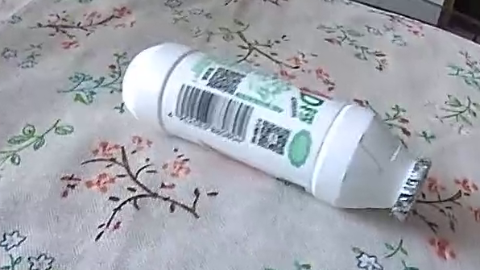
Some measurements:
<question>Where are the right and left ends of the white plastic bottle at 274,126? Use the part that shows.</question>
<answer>415,198 and 126,71</answer>
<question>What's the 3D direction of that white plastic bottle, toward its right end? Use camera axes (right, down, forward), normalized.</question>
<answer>(0.87, 0.38, -0.32)</answer>
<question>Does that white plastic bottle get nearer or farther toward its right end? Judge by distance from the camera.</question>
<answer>Nearer.</answer>
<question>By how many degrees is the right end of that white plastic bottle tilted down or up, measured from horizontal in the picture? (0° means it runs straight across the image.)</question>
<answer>Down by 24°.</answer>
